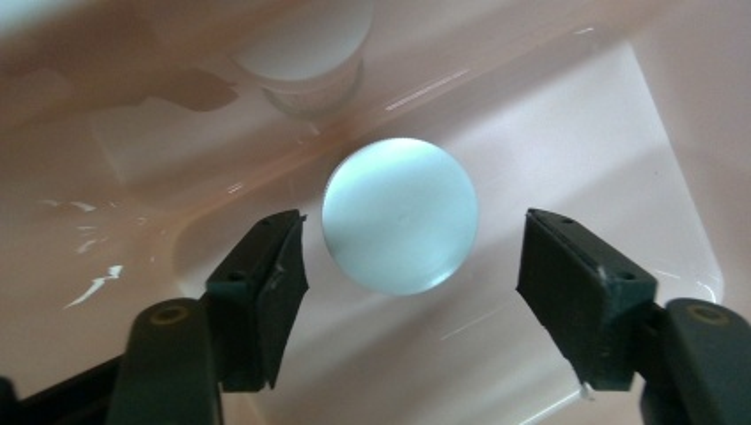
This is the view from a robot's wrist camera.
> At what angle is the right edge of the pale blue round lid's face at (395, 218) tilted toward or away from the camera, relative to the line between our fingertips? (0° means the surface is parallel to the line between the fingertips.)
away from the camera by 7 degrees
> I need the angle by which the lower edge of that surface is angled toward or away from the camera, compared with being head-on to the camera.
away from the camera by 4 degrees
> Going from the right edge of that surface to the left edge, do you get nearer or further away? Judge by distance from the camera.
nearer
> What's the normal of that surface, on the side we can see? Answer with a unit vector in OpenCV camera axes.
(0.11, 0.06, -0.99)
